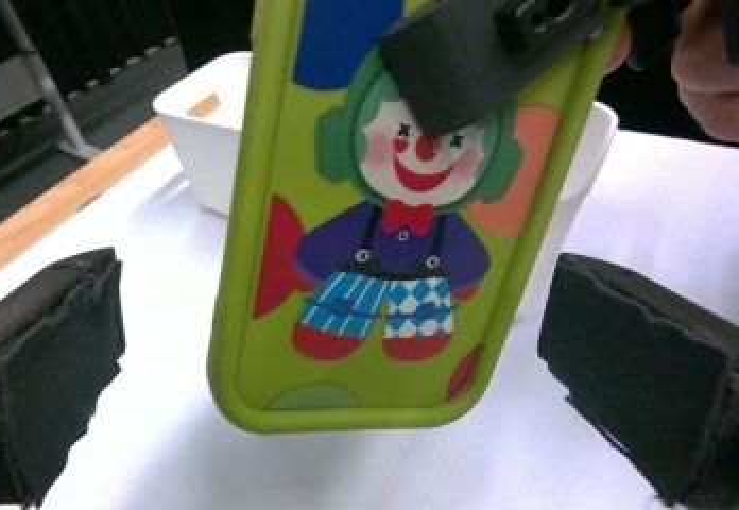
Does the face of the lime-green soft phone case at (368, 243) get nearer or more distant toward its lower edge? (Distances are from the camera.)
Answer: more distant
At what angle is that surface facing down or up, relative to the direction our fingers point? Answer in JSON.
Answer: {"direction": "down", "degrees": 4}
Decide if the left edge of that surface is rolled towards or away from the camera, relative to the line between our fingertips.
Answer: towards
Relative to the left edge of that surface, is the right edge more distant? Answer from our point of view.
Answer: yes
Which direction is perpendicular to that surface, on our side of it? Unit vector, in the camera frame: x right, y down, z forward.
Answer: x=0.39, y=0.35, z=-0.85
